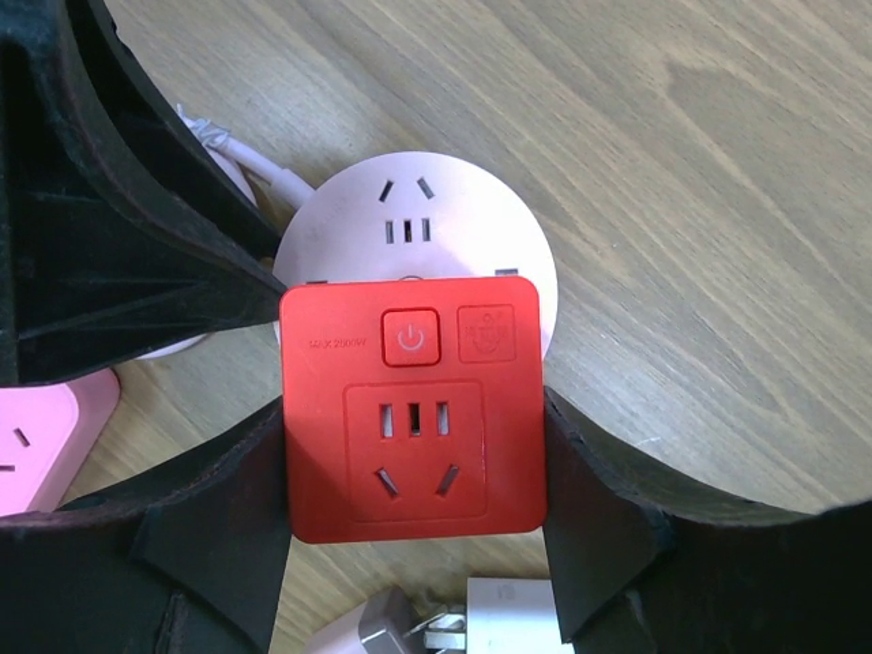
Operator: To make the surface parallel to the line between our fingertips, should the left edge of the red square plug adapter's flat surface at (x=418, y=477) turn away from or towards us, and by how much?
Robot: turn it away from us by 2 degrees
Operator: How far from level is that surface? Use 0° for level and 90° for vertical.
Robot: 5 degrees
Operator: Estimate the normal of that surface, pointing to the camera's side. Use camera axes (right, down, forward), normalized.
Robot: (0.02, -0.01, -1.00)
